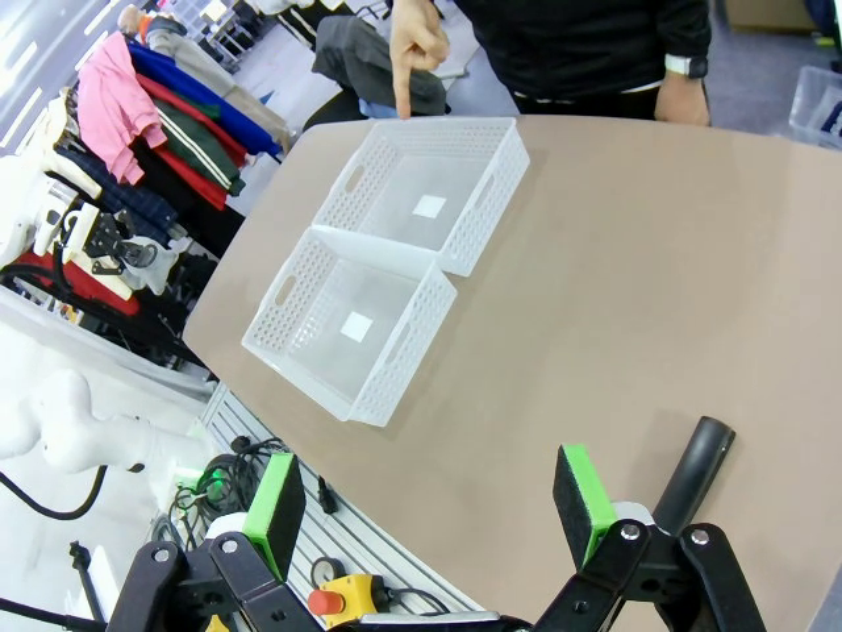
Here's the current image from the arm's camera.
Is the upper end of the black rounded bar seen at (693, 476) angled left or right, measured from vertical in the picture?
right
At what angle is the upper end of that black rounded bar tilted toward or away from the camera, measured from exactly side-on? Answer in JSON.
{"direction": "away", "degrees": 2}
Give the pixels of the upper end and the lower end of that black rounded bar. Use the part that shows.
(721, 421) and (662, 529)
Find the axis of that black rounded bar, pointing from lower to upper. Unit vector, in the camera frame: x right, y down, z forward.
(0.50, -0.87, 0.05)
